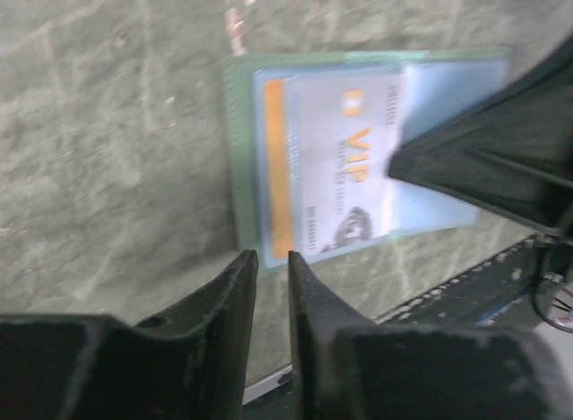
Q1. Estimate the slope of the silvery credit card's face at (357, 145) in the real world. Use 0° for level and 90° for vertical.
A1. 16 degrees

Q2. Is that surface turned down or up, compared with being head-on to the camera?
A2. down

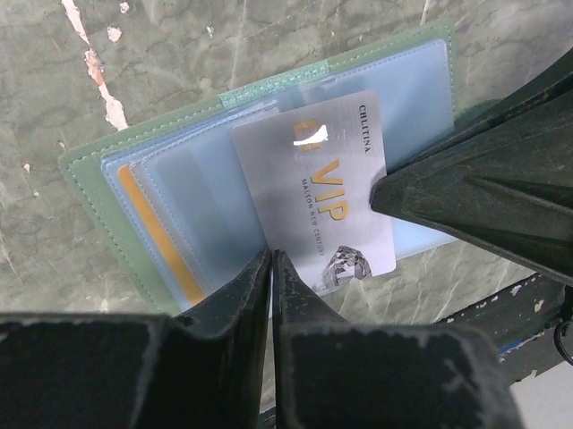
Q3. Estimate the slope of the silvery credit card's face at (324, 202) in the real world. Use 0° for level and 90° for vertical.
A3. 10 degrees

